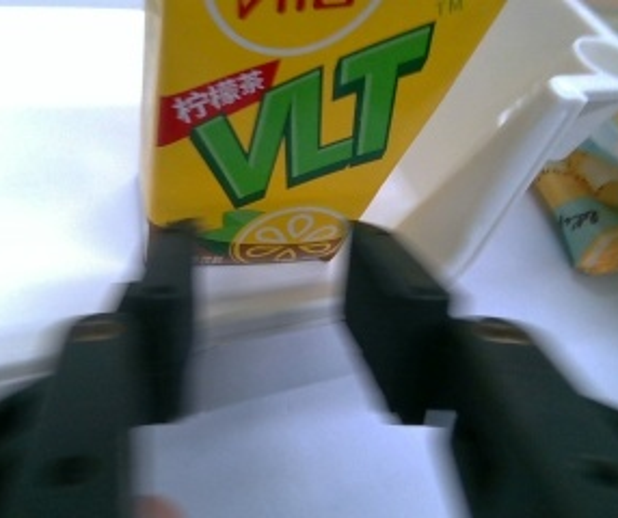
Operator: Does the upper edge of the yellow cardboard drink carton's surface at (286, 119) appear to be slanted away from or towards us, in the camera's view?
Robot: towards
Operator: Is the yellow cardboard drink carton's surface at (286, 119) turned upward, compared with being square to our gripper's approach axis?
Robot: no
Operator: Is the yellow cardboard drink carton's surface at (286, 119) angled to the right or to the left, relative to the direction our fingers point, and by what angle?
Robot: 10° right
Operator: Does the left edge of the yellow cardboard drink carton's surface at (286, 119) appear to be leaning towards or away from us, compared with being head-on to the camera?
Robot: towards
